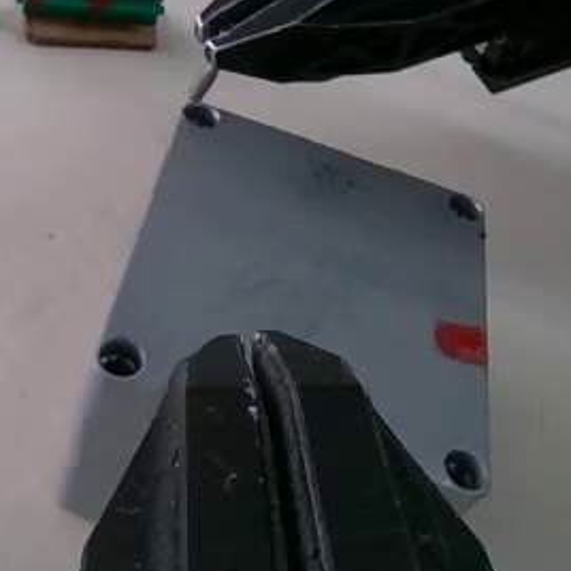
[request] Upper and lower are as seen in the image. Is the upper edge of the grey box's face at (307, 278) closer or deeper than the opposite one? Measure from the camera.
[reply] Deeper
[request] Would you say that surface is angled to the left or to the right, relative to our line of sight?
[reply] To the right
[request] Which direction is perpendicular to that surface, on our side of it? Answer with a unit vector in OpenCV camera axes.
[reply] [0.32, -0.56, -0.76]
